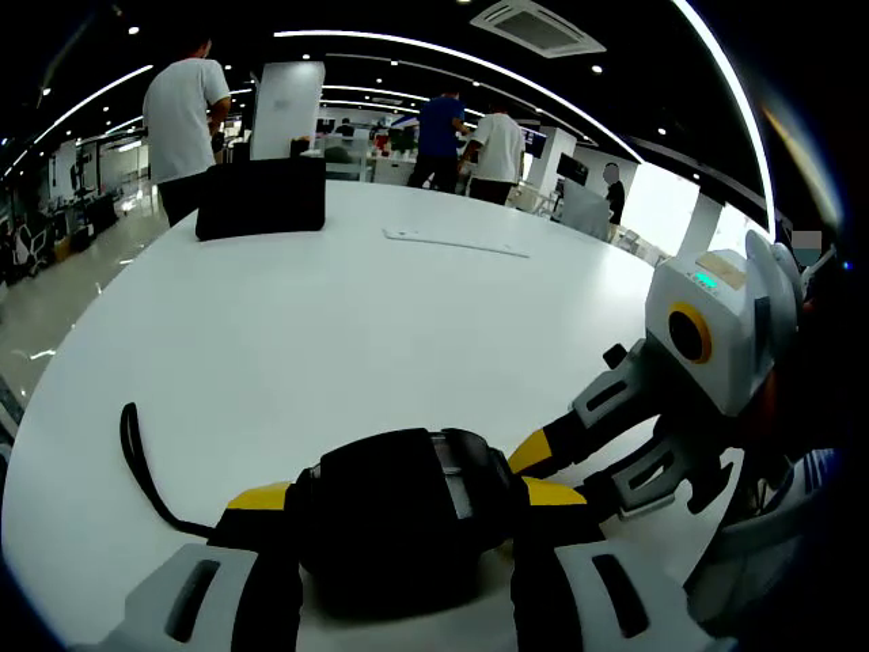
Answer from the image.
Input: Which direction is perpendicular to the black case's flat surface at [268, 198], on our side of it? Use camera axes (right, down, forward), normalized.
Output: [0.43, 0.08, -0.90]
